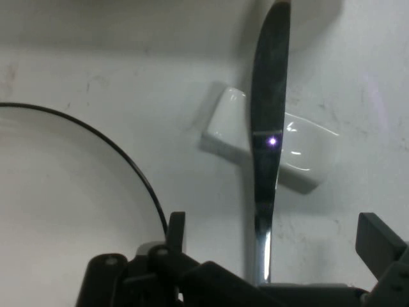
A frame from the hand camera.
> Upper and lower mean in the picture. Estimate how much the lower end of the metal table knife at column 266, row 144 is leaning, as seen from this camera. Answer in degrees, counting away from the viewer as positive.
4
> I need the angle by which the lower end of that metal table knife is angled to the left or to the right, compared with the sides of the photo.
left by 2 deg
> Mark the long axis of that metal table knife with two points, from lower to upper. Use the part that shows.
column 261, row 284 and column 272, row 0
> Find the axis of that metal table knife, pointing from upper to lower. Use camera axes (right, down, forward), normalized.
(-0.03, 1.00, 0.09)
